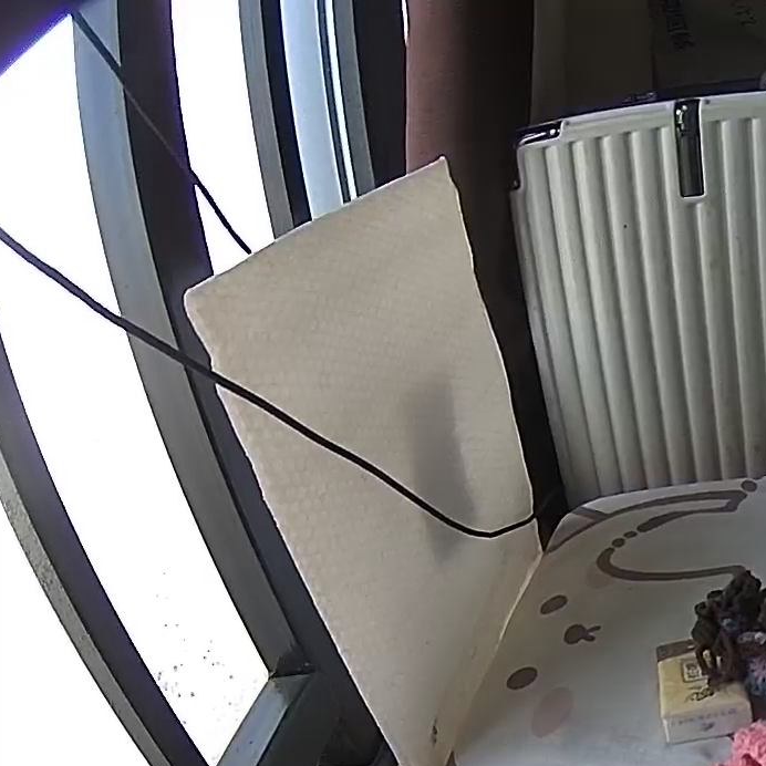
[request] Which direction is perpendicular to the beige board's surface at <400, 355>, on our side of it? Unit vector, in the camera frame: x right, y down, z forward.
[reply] x=0.84, y=-0.17, z=-0.52
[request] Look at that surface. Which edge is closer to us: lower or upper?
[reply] the lower edge
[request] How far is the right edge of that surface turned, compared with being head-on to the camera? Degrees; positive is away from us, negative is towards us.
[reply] 59
